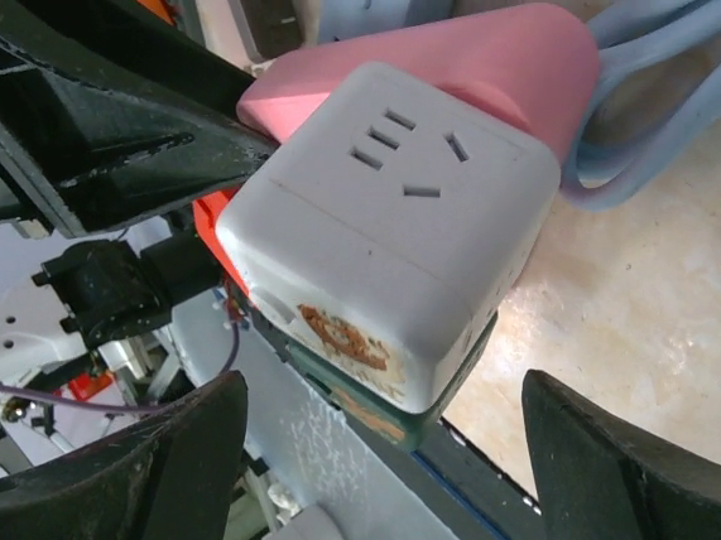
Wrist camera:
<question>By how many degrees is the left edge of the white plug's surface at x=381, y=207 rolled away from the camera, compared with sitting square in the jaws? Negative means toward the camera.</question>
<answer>2</answer>
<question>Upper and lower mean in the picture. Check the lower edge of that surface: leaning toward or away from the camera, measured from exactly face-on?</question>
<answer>Toward</answer>
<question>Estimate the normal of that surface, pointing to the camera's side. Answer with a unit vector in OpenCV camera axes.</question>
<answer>(-0.09, -0.46, -0.88)</answer>
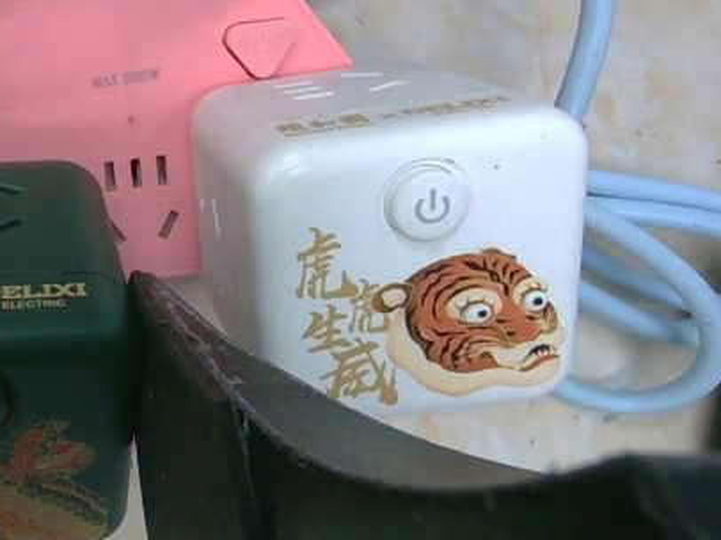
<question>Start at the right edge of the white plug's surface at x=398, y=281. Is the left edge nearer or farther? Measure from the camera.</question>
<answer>Nearer</answer>
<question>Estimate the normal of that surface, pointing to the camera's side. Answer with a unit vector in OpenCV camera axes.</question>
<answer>(0.36, 0.37, -0.86)</answer>
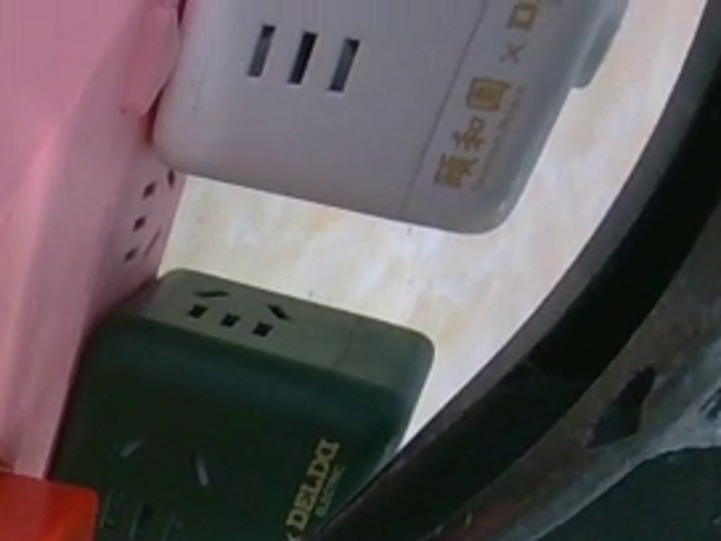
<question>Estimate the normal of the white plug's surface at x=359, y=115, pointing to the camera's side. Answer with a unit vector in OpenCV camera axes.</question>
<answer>(-0.08, 0.22, -0.97)</answer>
